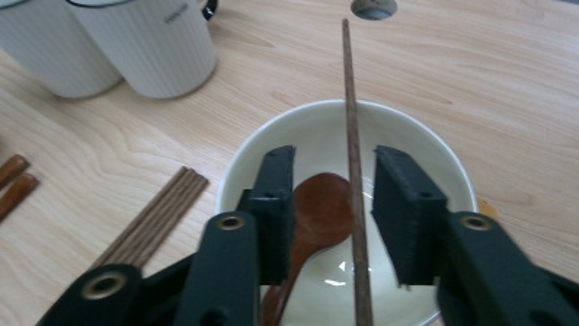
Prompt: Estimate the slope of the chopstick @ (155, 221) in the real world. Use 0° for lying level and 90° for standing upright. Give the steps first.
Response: Ends: lower (104, 278); upper (199, 172)
Axis, upper to lower (right, down, forward): [-0.56, 0.74, -0.37]
Up: [-0.13, -0.51, -0.85]
Result: 0 degrees

